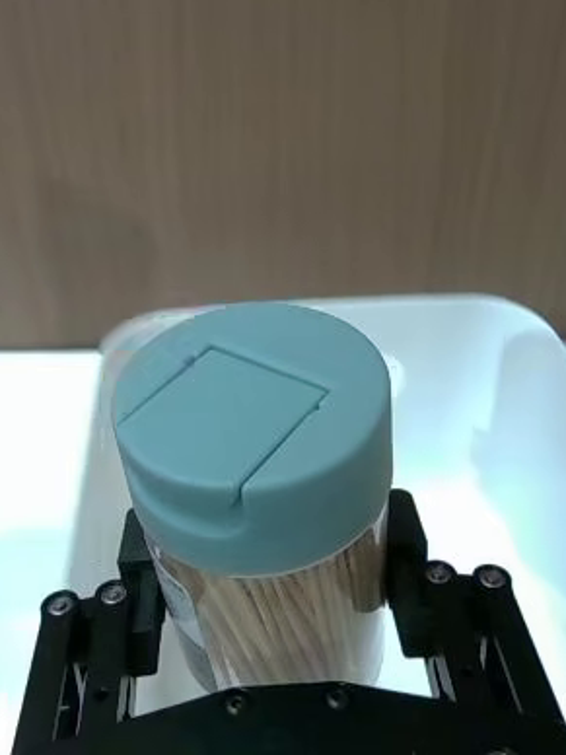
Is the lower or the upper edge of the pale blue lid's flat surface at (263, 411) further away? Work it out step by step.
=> Normal (right, down, forward): (-0.09, -0.75, -0.66)
Result: upper
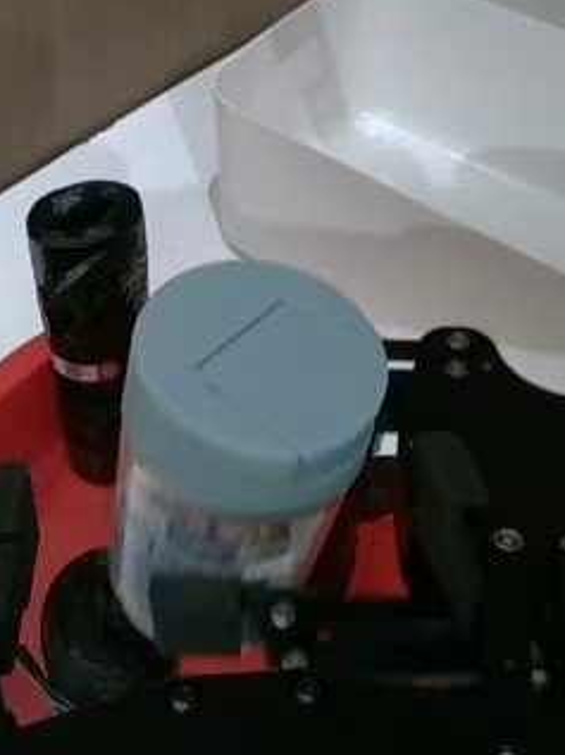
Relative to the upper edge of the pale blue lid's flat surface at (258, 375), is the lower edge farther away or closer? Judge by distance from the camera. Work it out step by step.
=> Normal (right, down, forward): (0.14, -0.61, -0.78)
Result: closer
